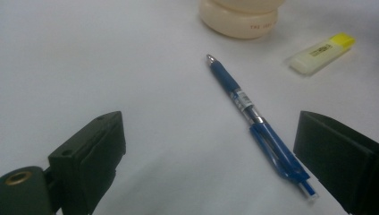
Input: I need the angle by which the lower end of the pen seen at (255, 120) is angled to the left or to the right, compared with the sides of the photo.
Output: 35° to the right
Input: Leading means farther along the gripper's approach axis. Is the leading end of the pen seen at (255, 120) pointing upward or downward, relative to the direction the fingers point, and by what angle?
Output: 37° upward
